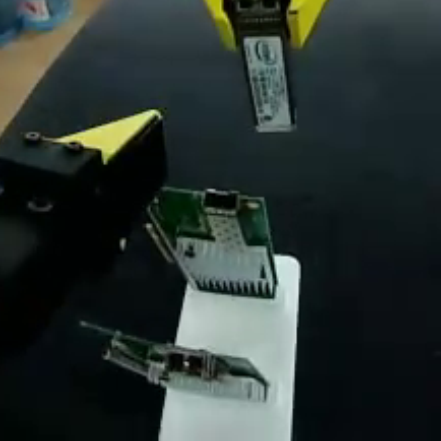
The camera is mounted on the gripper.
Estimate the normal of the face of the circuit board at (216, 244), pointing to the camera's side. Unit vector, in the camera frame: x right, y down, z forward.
(-0.18, 0.86, -0.48)
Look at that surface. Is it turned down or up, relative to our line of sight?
Down
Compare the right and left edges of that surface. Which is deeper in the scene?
Left
